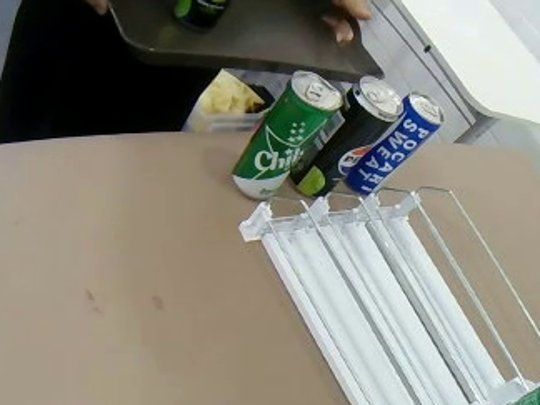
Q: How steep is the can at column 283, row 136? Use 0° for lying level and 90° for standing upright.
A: 88°
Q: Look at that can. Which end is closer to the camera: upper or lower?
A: Upper
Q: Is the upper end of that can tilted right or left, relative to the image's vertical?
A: Right
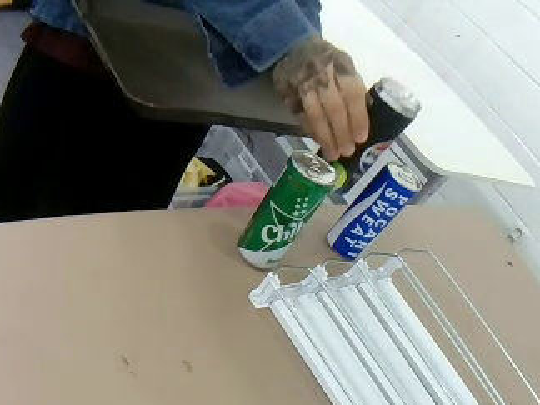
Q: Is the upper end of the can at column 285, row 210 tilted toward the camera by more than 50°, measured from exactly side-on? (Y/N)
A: N
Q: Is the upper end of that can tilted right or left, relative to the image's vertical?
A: Right
